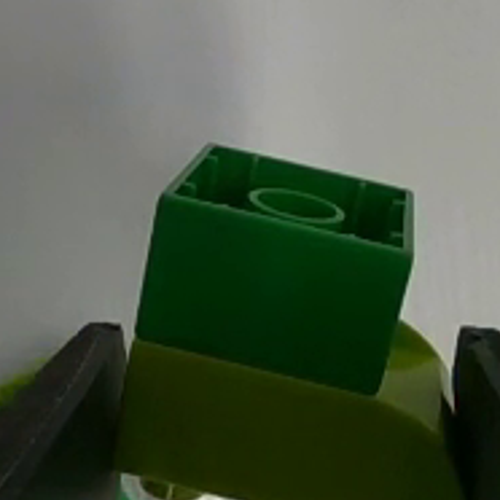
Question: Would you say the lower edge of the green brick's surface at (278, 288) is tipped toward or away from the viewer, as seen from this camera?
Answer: away

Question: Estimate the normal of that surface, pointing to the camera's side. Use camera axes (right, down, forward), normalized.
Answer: (-0.15, 0.32, -0.94)

